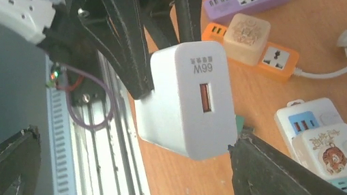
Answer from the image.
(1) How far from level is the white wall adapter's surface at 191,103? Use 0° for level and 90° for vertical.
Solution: 41 degrees
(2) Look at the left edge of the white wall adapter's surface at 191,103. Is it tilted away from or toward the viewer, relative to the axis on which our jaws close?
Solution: toward the viewer
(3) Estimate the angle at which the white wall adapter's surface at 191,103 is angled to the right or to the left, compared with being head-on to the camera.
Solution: 33 degrees to the right
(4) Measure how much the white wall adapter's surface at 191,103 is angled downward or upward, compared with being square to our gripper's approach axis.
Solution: 35 degrees upward
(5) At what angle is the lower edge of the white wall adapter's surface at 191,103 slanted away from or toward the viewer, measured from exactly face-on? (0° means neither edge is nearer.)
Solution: 2 degrees away from the viewer
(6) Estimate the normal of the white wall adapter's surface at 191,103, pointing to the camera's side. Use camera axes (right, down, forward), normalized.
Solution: [0.49, 0.01, -0.87]
